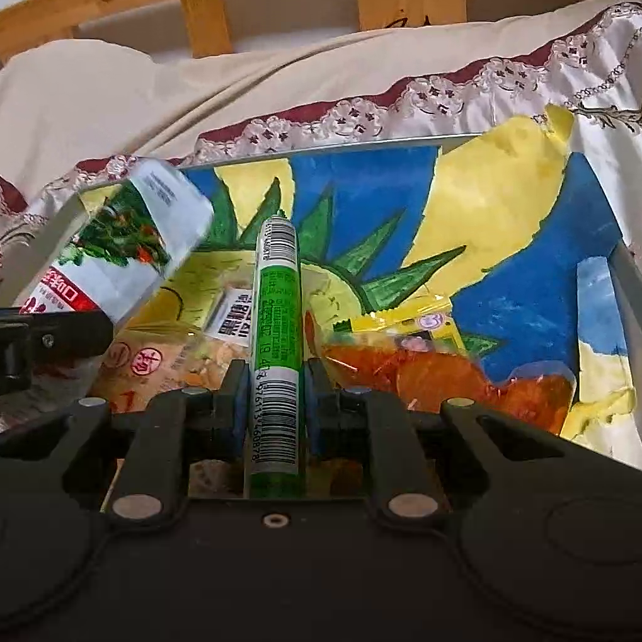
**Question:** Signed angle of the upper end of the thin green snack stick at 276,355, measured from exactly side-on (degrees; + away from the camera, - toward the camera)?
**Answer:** 41

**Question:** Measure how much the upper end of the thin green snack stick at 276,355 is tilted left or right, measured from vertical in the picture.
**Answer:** 2 degrees right

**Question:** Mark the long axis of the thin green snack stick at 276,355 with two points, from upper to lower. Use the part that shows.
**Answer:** 281,210 and 272,498

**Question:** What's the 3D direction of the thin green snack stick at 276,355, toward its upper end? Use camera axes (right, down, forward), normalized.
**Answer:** (-0.04, -0.76, 0.65)

